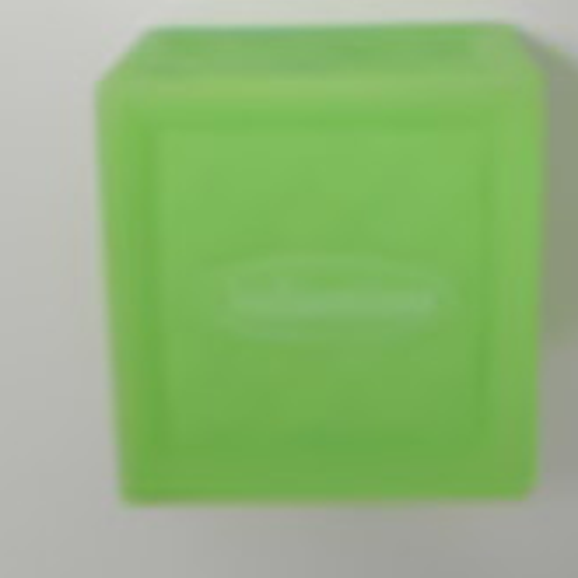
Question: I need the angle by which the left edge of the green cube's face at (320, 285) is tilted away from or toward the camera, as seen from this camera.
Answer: Away by 1°.

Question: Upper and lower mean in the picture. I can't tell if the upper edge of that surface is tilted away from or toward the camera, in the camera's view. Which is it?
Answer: Toward.

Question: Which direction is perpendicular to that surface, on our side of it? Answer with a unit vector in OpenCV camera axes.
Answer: (-0.03, 0.22, -0.98)

